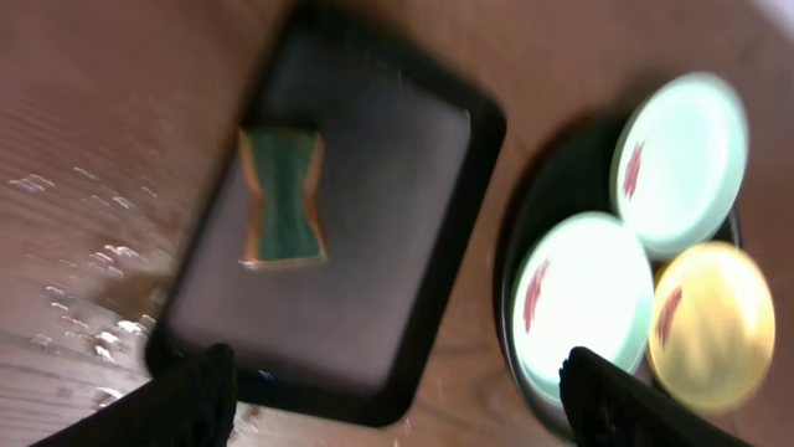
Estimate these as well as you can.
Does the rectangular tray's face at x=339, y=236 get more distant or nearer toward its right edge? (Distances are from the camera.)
More distant.
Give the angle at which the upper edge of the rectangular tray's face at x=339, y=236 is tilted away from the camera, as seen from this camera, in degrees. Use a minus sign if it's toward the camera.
-3
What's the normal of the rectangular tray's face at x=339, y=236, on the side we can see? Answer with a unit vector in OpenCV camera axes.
[0.38, 0.02, -0.93]
